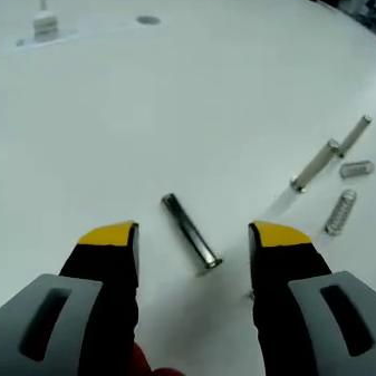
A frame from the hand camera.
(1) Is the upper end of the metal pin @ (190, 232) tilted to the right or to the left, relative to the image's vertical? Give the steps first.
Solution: Ends: upper (166, 195); lower (214, 267)
Result: To the left.
